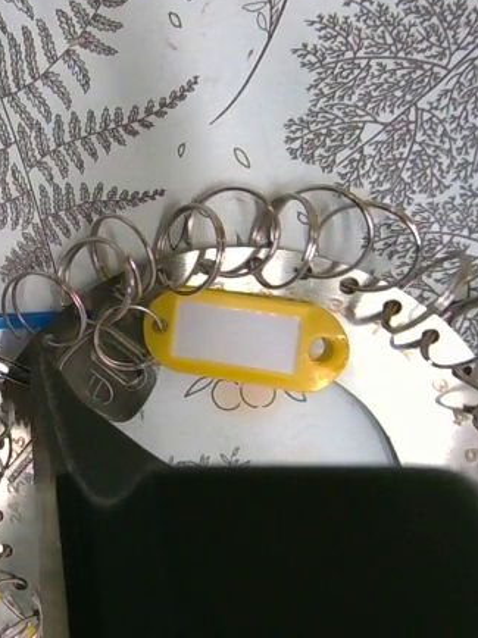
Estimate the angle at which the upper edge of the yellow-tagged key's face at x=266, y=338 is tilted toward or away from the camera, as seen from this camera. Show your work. Normal (right, down, forward): (0.08, 0.00, -1.00)
Result: 2 degrees toward
